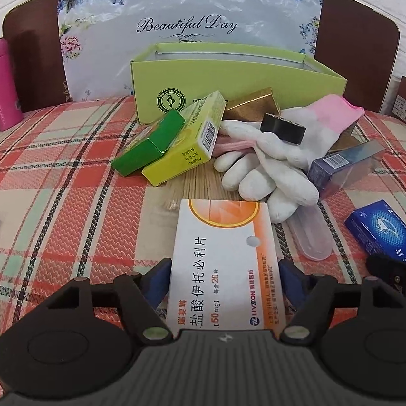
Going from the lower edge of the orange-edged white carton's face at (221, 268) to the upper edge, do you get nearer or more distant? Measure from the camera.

more distant

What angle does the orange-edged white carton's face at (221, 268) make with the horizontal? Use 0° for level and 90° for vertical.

3°

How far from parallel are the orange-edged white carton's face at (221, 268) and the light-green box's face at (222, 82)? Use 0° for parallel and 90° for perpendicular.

89°

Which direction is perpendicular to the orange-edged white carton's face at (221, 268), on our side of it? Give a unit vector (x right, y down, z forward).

(-0.02, -0.67, -0.75)

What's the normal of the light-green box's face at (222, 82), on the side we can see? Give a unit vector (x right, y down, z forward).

(0.01, 0.73, -0.68)

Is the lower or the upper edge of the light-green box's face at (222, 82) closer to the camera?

upper

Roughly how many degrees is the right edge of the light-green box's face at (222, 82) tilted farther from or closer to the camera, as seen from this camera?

4° farther

